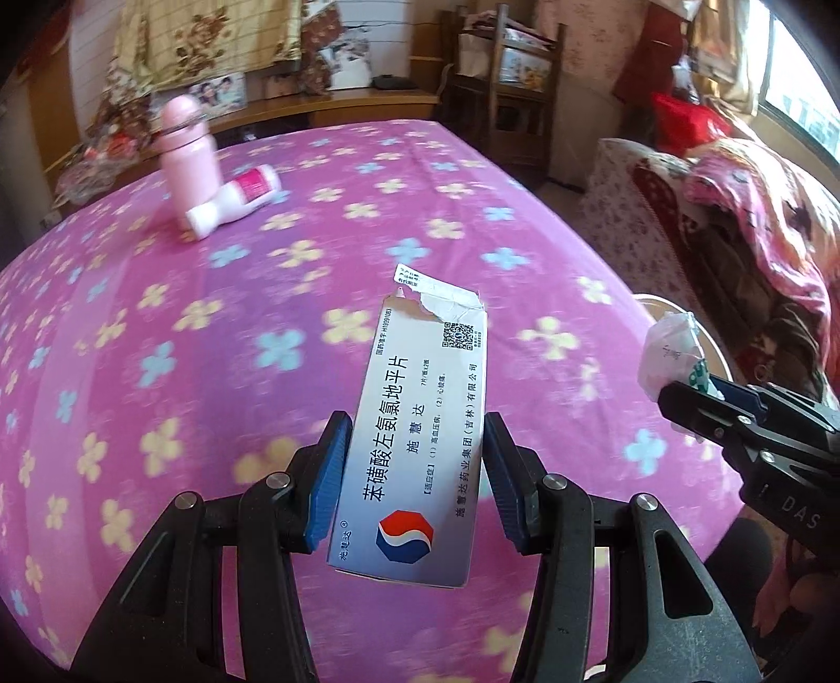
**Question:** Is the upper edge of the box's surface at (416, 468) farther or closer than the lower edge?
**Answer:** Farther

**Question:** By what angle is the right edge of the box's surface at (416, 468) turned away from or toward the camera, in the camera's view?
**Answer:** 4 degrees away

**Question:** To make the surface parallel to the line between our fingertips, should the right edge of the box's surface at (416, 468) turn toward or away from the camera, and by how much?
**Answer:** Turn it 3 degrees toward the camera

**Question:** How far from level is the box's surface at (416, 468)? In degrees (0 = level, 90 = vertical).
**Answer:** 4 degrees

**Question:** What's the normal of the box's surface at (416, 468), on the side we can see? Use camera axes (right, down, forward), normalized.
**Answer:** [0.07, -0.55, -0.83]

